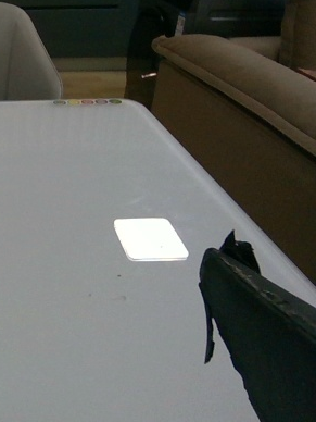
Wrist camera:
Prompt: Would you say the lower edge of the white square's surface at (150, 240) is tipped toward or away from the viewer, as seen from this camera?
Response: toward

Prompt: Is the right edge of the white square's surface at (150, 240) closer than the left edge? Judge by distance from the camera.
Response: no

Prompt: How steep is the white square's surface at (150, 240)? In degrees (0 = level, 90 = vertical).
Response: 0 deg

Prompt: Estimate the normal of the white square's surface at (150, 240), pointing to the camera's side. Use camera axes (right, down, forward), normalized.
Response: [0.21, -0.82, -0.54]

